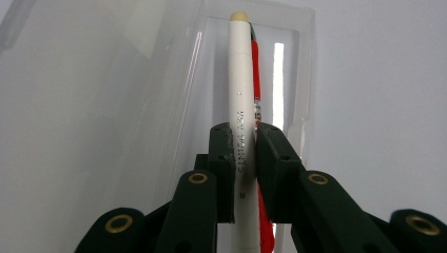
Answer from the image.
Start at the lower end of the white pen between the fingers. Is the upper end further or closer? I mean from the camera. Further
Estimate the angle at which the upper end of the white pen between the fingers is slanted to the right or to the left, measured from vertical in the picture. 3° to the left
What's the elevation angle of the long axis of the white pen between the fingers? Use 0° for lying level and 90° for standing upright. 3°
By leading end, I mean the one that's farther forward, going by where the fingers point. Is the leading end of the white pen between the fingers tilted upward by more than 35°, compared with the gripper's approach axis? Yes
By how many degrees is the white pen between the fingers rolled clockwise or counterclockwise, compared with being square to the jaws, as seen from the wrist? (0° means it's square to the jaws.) 2° counterclockwise
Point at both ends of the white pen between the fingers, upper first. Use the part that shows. (237, 12) and (249, 252)
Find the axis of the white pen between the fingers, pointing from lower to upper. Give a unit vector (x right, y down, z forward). x=-0.03, y=-0.97, z=0.22
